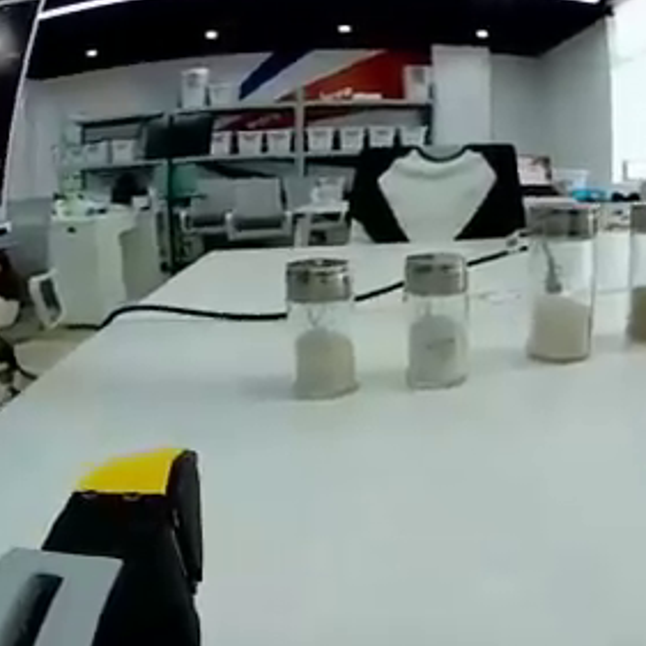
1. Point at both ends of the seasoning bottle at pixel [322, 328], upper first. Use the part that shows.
[321, 258] and [325, 398]
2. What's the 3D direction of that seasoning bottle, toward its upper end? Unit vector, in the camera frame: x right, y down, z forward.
[-0.02, -0.97, -0.26]
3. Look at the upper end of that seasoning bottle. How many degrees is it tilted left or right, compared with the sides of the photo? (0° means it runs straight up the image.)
2° left.
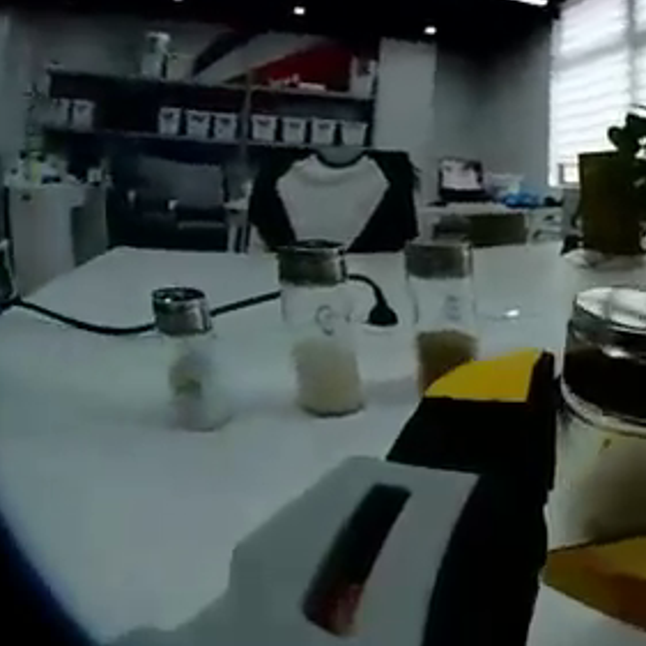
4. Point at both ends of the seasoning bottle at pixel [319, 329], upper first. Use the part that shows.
[310, 242] and [335, 415]
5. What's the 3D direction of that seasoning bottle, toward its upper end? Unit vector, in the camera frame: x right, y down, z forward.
[-0.08, -0.96, -0.27]
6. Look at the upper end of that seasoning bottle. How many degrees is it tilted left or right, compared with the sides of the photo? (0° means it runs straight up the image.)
8° left.
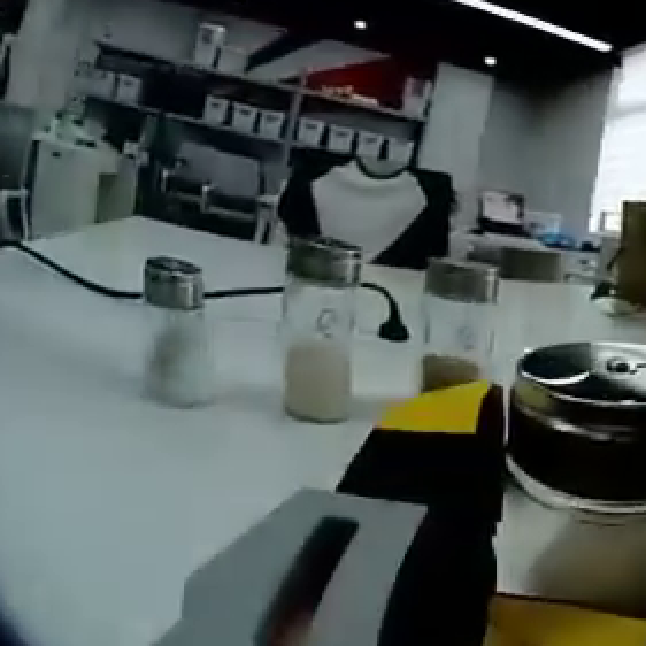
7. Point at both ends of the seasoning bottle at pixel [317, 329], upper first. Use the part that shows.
[322, 237] and [320, 422]
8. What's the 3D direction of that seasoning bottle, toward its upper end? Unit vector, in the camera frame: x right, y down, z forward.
[0.06, -0.96, -0.27]
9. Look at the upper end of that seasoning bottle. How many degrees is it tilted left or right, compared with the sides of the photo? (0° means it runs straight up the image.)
1° right.
